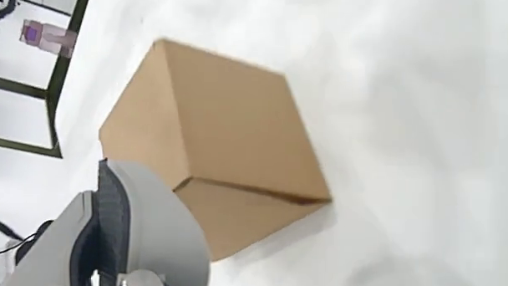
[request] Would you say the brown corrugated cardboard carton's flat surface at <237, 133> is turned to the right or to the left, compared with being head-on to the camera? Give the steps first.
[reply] Normal (right, down, forward): (0.59, -0.54, -0.60)
Result: to the right
